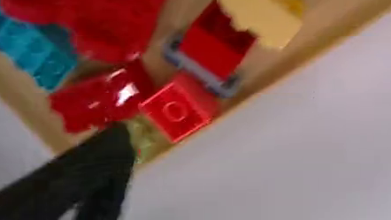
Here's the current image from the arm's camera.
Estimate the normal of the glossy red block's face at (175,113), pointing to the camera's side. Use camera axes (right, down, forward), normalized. x=-0.30, y=0.51, z=-0.80
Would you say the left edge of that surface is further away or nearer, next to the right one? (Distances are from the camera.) Further away.
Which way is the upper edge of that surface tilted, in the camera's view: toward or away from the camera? Toward.
